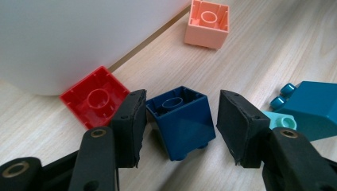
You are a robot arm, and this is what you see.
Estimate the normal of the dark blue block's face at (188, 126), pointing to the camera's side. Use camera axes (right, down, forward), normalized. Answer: [0.37, 0.17, -0.91]
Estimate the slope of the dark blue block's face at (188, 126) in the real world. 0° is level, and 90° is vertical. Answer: 40°.
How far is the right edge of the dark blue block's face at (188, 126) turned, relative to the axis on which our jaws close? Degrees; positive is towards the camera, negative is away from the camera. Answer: -22
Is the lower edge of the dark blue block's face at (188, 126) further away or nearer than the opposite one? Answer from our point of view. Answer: Further away.
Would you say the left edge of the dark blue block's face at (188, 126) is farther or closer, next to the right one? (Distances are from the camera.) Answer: Closer.
